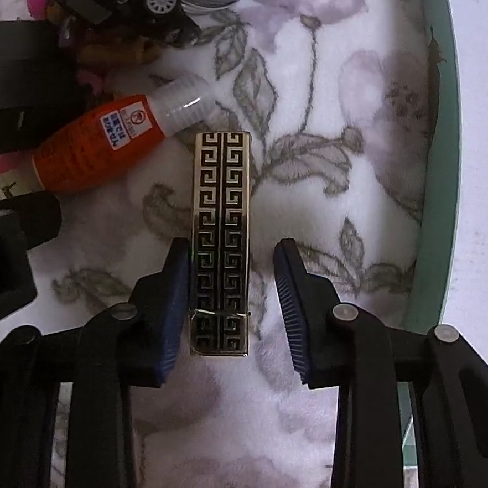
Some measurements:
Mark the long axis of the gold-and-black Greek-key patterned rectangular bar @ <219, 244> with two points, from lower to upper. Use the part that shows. <219, 357> and <220, 130>
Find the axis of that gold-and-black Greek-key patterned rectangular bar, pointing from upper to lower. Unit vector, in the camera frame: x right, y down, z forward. (0.00, 1.00, 0.04)
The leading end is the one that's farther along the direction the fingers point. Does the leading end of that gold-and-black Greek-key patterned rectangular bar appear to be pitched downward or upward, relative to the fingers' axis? Upward
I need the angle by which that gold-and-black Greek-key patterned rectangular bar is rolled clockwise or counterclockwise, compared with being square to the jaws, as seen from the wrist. 0 deg
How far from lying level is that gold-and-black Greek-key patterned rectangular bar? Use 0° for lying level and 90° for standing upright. 2 deg
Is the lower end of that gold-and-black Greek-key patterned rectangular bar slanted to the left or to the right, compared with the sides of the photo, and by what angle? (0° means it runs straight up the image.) 0 deg
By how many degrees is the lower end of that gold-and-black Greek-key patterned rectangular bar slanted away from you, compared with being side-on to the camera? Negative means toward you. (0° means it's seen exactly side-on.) 3
